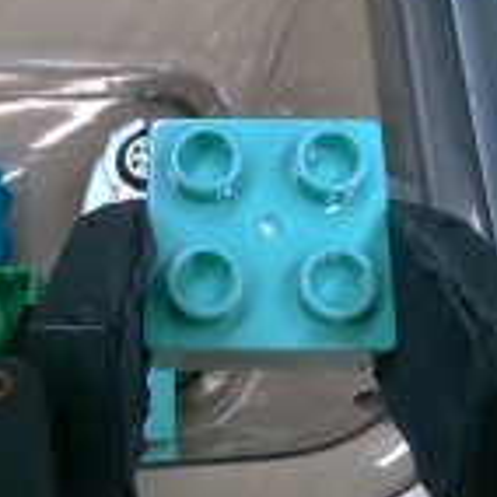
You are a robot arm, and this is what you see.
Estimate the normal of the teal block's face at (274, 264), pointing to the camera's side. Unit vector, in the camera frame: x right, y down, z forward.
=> (0.06, -0.28, -0.96)
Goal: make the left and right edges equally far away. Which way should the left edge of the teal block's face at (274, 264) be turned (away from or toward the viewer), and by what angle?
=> turn it away from the viewer by 5 degrees
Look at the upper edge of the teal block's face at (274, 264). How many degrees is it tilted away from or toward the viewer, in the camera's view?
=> away from the viewer by 15 degrees
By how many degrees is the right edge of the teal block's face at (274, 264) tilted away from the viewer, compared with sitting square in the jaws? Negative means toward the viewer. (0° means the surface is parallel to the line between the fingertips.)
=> 0
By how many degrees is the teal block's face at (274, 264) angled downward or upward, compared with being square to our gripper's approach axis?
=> upward by 36 degrees
